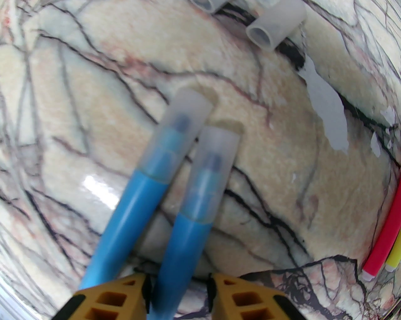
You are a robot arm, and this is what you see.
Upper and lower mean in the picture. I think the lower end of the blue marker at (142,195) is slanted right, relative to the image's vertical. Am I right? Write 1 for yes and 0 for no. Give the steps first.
Ends: lower (89,295); upper (200,94)
Result: 0

